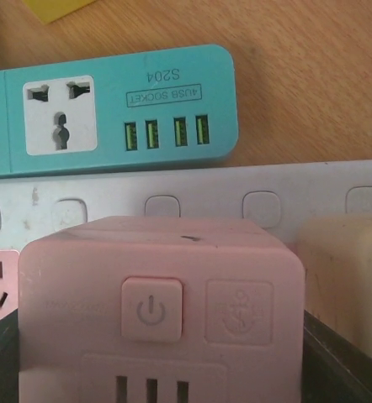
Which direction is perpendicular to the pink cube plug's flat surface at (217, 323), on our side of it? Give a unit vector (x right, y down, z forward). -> (-0.04, 0.03, -1.00)
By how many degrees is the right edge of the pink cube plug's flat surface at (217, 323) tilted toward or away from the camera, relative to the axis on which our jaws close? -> toward by 6°
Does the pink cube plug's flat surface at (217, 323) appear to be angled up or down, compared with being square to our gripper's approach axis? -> up
